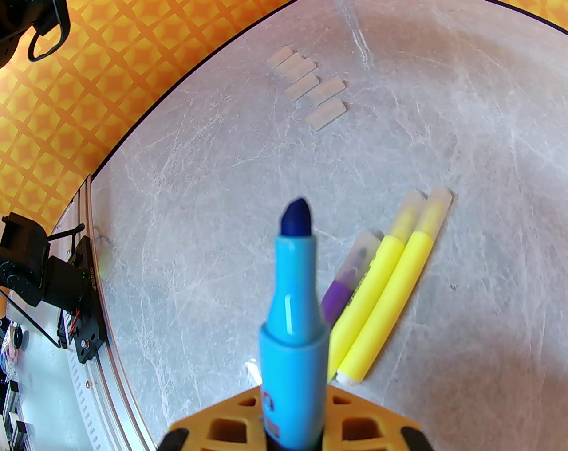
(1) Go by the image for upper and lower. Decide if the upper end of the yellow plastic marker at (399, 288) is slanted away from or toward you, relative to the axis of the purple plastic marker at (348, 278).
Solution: Toward me
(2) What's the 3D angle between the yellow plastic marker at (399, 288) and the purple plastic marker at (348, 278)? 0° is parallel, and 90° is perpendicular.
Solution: 10 degrees
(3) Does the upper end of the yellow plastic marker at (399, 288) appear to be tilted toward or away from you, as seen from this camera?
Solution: Away from me
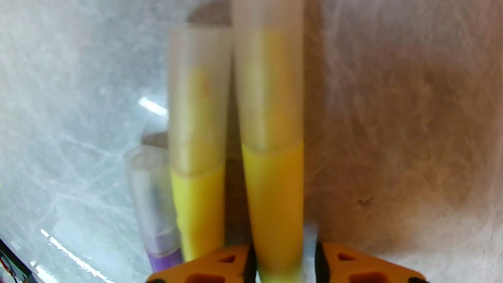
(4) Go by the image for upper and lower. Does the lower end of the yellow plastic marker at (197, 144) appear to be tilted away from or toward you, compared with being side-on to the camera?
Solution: Away from me
